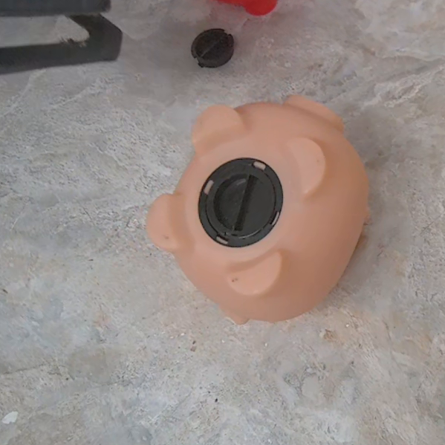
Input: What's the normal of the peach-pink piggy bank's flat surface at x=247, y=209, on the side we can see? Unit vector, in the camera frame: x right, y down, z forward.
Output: x=-0.38, y=-0.25, z=-0.89
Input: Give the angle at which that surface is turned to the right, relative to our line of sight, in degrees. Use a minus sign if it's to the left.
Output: -21
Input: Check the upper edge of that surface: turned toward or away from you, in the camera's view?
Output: away
